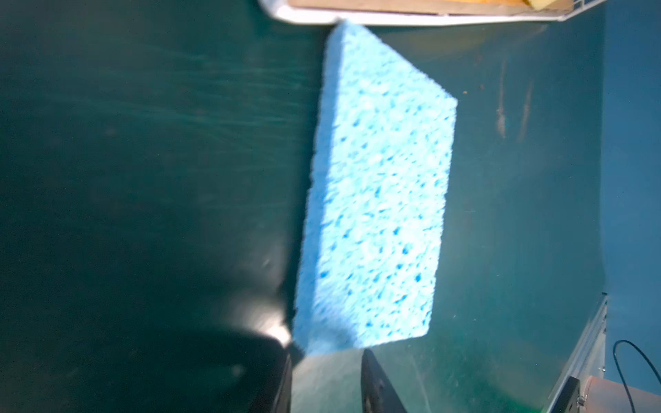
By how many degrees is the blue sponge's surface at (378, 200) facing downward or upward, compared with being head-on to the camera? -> 1° down
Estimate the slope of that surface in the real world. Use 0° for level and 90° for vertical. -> 1°
